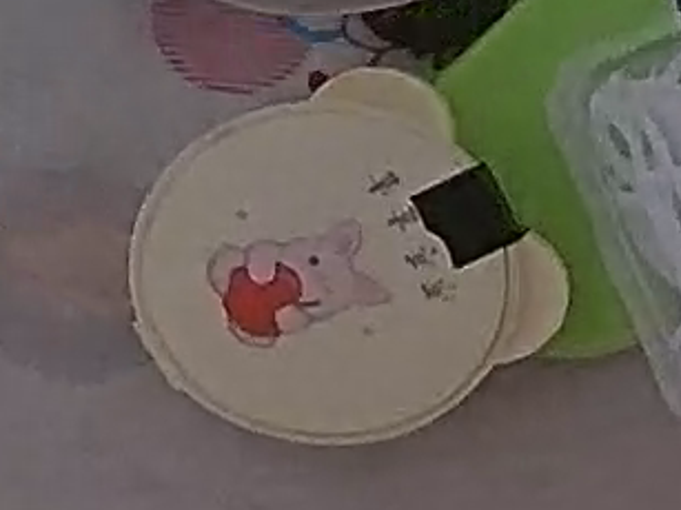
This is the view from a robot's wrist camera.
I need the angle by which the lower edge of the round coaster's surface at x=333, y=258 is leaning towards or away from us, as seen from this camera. 9 degrees away from us
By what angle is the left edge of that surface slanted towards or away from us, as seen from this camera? 10 degrees away from us
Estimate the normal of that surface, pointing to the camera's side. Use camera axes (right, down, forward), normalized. (-0.16, 0.14, -0.98)
